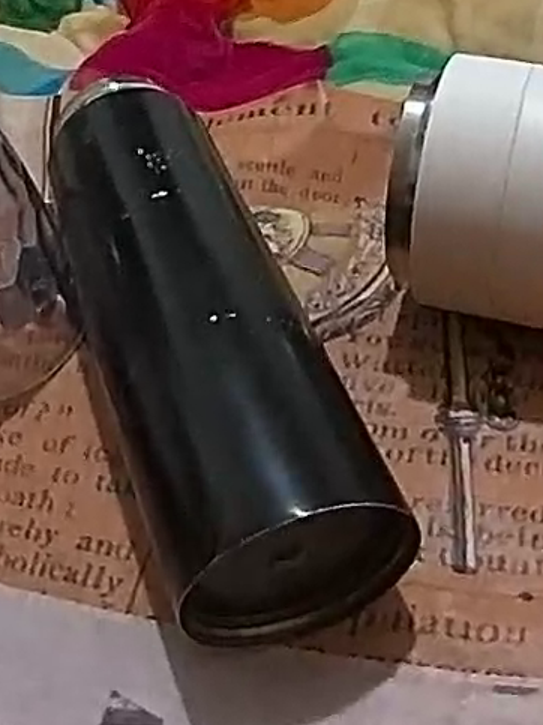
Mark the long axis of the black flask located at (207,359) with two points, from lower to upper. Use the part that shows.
(317,632) and (103,84)
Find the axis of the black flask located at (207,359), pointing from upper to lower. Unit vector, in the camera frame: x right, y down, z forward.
[0.32, 0.71, -0.62]
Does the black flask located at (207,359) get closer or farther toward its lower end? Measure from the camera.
closer
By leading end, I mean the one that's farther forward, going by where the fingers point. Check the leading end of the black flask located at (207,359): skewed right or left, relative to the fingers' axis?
left
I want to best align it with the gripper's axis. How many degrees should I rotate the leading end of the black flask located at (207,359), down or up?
turn it 30 deg down
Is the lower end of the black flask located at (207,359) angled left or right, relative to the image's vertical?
right
